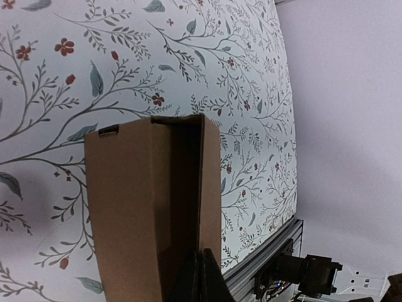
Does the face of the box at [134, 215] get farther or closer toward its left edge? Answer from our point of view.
farther
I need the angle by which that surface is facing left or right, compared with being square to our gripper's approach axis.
41° left
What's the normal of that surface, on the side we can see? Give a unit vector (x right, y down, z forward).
x=-0.62, y=0.00, z=-0.79
